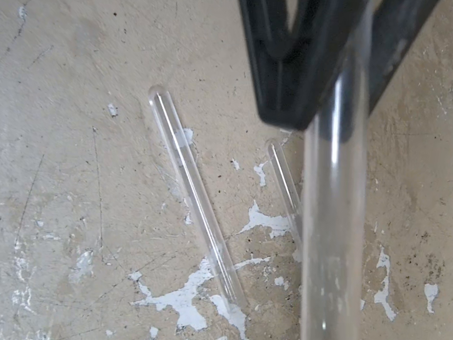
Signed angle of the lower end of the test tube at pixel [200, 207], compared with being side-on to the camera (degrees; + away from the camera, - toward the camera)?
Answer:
-5
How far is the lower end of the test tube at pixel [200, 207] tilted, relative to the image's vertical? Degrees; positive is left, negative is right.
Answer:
-21
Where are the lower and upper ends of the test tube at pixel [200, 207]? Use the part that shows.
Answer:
[239, 310] and [155, 86]
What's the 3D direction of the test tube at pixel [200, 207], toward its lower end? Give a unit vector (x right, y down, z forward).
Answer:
x=0.33, y=0.93, z=-0.14
